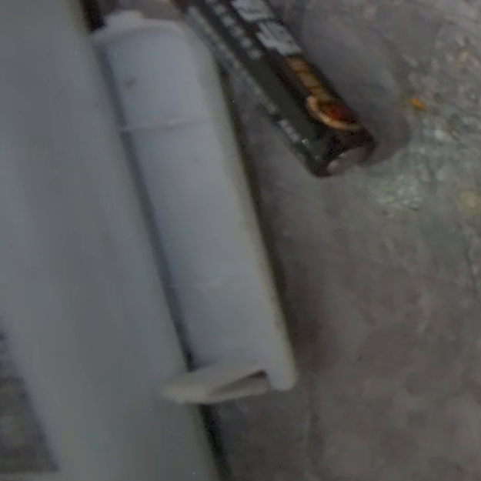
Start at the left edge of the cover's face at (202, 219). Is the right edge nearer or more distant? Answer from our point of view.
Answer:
Nearer
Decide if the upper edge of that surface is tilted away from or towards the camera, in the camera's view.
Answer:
Towards the camera
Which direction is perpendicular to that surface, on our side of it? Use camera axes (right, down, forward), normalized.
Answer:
[-0.70, 0.28, -0.66]
